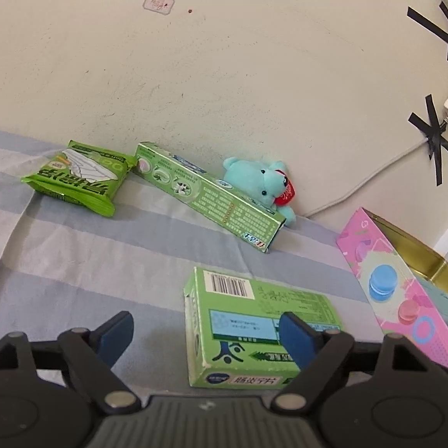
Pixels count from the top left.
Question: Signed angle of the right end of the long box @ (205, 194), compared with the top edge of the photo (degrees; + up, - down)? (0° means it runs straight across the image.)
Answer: -32

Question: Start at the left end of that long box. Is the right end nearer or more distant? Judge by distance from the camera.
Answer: Nearer.

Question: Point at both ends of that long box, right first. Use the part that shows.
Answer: (275, 238) and (133, 151)

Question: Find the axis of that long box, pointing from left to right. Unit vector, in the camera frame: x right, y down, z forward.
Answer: x=0.82, y=0.53, z=-0.21

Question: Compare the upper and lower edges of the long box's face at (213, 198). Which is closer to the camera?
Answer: The upper edge.

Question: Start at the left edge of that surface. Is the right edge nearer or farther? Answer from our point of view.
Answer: Nearer.

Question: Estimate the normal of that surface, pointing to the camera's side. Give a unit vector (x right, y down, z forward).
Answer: x=-0.39, y=0.26, z=-0.88

